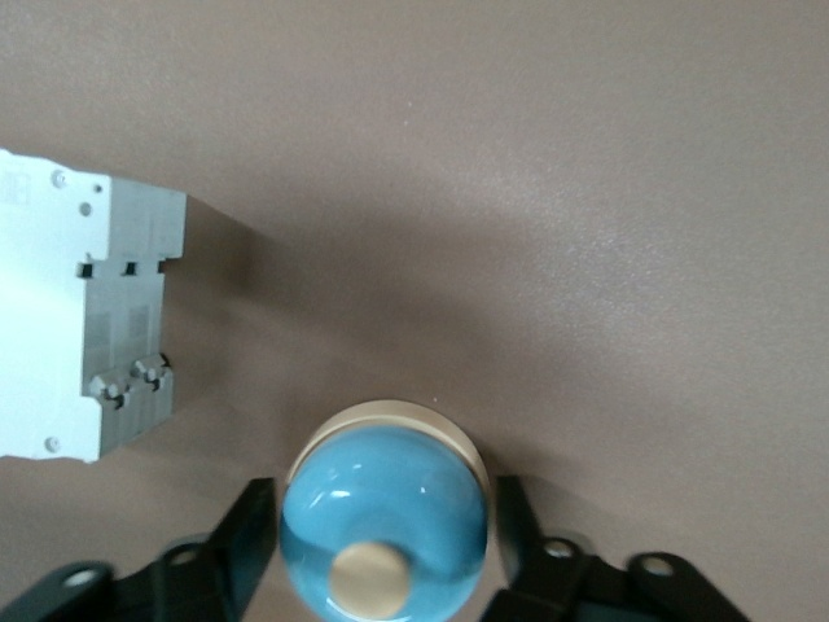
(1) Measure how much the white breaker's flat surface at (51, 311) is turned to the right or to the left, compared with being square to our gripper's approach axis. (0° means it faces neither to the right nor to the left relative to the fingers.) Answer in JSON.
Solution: {"direction": "left", "degrees": 2}
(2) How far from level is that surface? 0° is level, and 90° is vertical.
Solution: 2°
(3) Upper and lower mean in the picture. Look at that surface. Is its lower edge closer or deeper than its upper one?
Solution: deeper
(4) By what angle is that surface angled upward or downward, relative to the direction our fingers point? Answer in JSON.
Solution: {"direction": "down", "degrees": 1}
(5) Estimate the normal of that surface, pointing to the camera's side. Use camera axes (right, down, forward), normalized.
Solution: x=-0.03, y=0.12, z=-0.99
